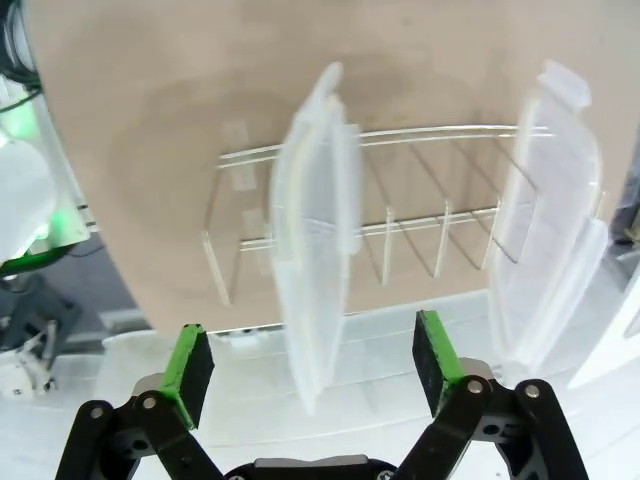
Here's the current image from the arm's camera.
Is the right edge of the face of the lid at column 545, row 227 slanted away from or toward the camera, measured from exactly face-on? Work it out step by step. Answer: Normal (right, down, forward): x=-0.98, y=-0.07, z=0.17
Result: toward the camera
